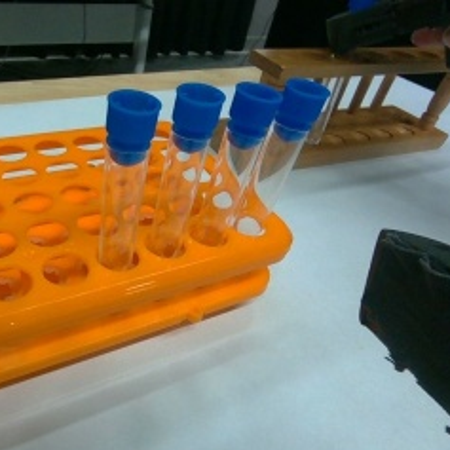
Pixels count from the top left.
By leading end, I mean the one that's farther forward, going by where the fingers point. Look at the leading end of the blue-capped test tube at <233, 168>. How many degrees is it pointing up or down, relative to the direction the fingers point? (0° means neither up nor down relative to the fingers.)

61° down.

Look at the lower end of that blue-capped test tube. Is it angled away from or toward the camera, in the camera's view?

Away.

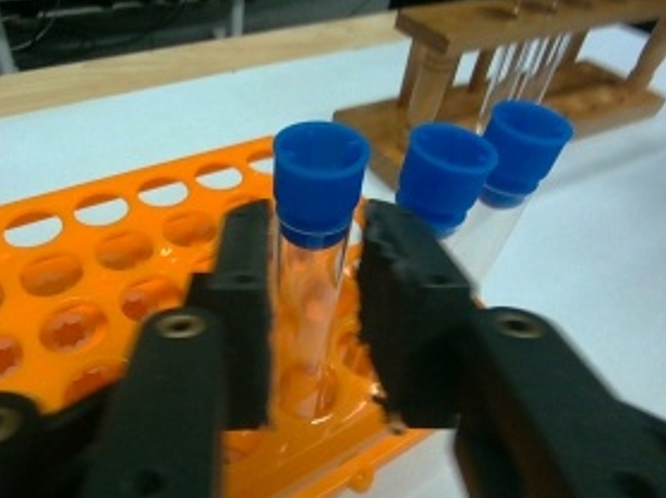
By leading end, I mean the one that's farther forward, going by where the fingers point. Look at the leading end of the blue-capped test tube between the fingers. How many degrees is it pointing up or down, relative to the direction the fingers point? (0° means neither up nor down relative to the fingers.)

74° down.

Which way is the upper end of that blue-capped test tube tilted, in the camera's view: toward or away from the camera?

Toward.

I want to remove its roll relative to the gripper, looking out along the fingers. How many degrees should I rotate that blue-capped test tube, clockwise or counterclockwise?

Turn it 2° counterclockwise.

